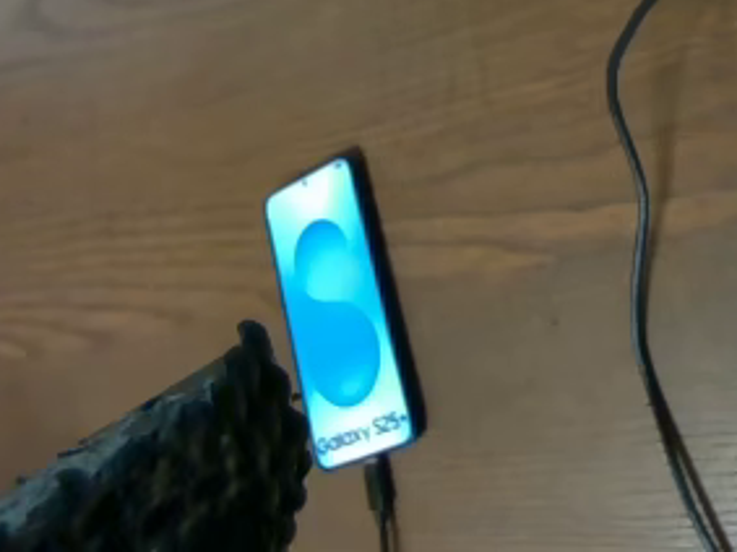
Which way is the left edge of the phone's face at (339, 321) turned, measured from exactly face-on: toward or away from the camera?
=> Away from the camera.
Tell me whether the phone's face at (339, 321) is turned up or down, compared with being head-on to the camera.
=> Down.
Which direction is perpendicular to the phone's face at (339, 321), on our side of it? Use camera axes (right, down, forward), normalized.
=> [-0.72, 0.08, -0.69]
